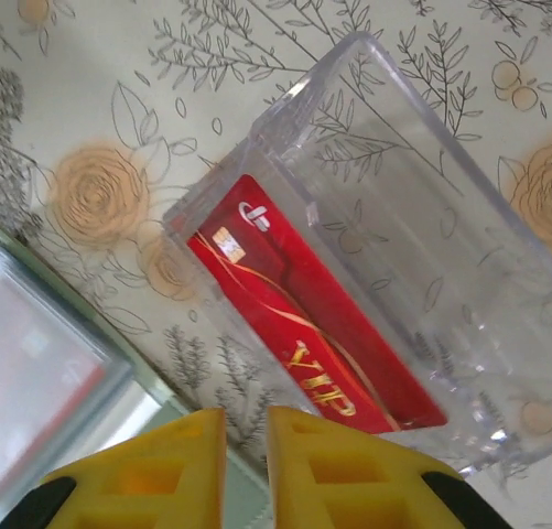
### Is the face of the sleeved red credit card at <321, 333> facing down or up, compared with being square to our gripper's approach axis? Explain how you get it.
Normal (right, down, forward): [-0.54, 0.50, -0.68]
Fingers: [-0.08, -0.42, 0.90]
Result: Down

